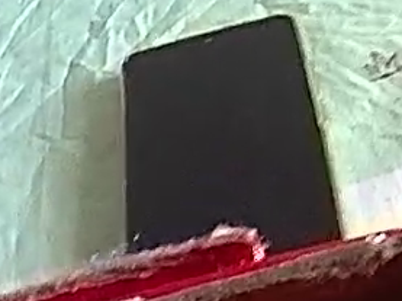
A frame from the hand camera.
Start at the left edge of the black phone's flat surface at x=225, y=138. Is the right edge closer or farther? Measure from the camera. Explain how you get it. Normal (right, down, forward): x=-0.28, y=-0.73, z=-0.62
Result: closer
